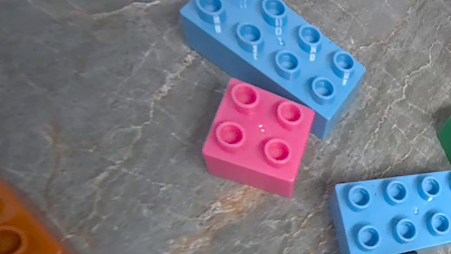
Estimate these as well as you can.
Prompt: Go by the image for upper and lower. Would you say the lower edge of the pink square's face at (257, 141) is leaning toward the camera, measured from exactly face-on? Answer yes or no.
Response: Yes

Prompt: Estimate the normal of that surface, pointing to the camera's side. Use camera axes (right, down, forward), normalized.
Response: x=-0.08, y=-0.42, z=-0.90

